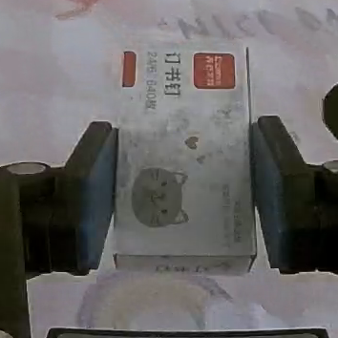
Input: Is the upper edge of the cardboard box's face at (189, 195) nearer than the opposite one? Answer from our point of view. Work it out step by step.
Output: Normal (right, down, forward): [-0.01, -0.40, -0.92]
Result: No
